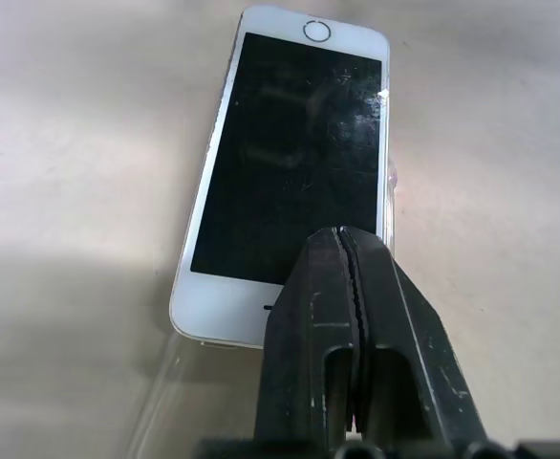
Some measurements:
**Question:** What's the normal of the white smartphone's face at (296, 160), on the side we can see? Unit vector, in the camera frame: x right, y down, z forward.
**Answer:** [0.10, -0.38, -0.92]

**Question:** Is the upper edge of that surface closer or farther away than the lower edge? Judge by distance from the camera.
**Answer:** Farther away.

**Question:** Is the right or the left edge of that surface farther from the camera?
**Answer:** Right.

